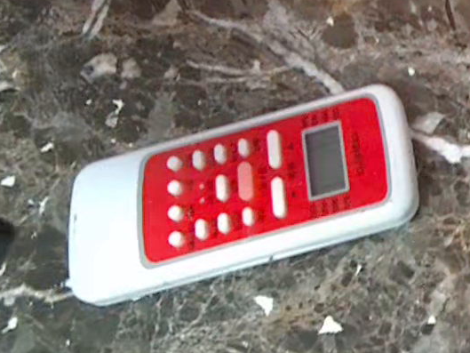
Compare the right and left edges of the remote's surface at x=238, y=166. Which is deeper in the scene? Left.
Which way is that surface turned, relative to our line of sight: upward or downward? Up.
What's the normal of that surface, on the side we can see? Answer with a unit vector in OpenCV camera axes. x=-0.49, y=-0.35, z=-0.80
